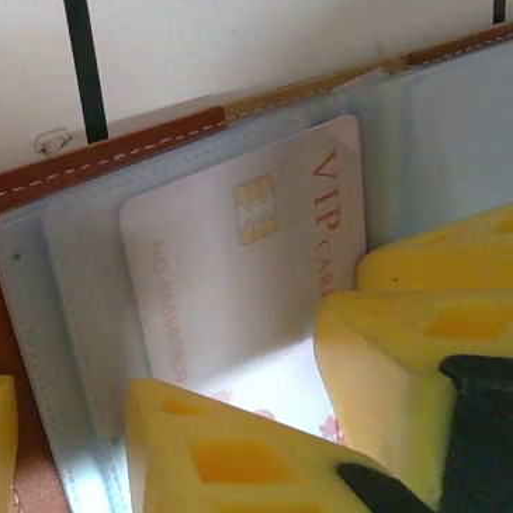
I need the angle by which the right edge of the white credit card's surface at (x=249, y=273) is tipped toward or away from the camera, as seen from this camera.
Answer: 43° away.
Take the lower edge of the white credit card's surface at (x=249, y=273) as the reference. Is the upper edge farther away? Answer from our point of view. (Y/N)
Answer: N
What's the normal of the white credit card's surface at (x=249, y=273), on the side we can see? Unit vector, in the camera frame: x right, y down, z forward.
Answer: [0.67, 0.22, -0.71]
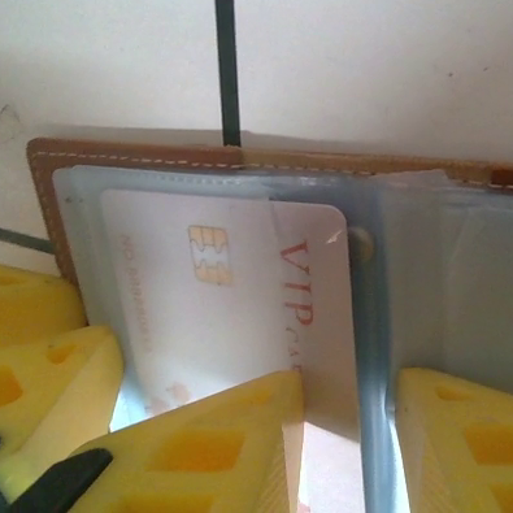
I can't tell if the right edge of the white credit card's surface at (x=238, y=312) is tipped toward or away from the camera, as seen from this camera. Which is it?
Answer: Toward.
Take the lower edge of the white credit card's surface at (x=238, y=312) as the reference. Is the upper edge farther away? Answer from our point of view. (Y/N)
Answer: N
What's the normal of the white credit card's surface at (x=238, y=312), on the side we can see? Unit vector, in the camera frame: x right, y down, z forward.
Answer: [-0.52, 0.39, -0.76]
